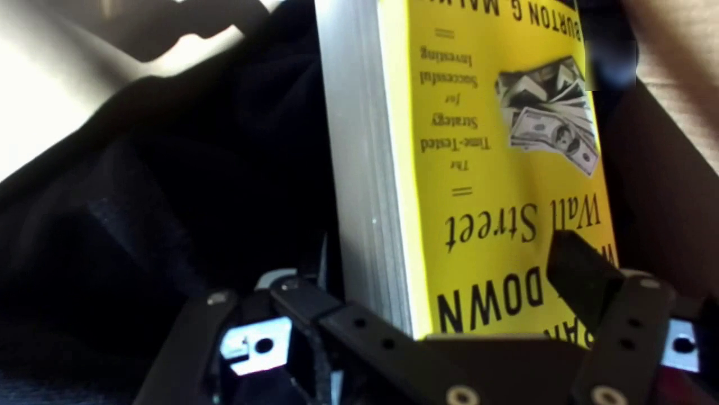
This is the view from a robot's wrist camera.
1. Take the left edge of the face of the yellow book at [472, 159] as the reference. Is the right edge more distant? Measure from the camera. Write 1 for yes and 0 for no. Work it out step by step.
Normal (right, down, forward): (0.50, -0.06, -0.86)
Result: 1
